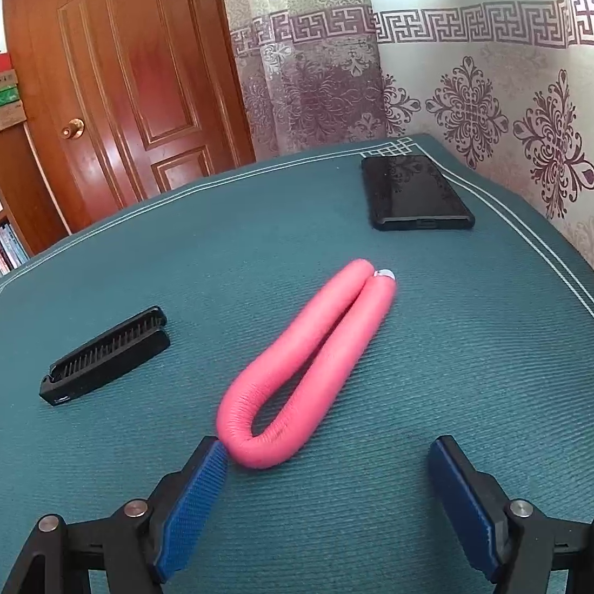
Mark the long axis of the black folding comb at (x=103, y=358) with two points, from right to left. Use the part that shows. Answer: (x=169, y=324) and (x=40, y=396)
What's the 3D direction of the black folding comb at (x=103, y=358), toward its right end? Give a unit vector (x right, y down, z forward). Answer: [0.90, -0.38, 0.19]
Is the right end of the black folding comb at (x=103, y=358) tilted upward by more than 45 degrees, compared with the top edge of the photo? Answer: No
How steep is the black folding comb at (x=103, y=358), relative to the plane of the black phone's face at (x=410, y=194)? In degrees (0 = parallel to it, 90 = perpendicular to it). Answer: 1 degree
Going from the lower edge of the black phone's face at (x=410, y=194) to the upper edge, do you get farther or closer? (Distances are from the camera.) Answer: Farther
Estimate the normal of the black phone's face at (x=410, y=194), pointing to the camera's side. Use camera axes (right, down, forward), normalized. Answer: [-0.20, -0.75, -0.63]
